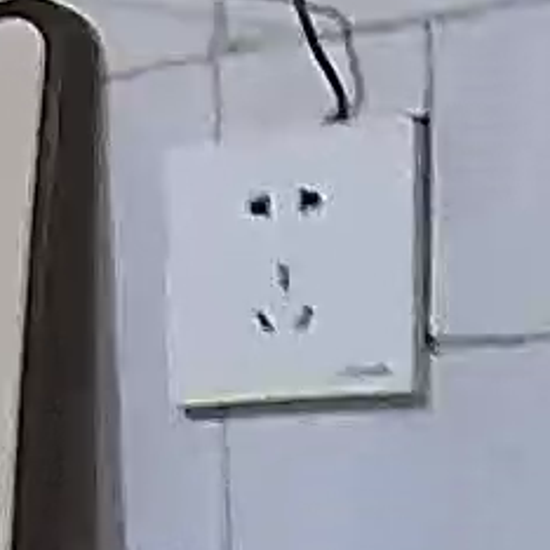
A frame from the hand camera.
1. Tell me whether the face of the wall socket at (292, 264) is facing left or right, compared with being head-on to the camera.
Left
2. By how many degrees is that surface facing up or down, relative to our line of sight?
9° up
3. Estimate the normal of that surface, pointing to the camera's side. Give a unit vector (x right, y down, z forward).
[-0.53, -0.13, -0.84]
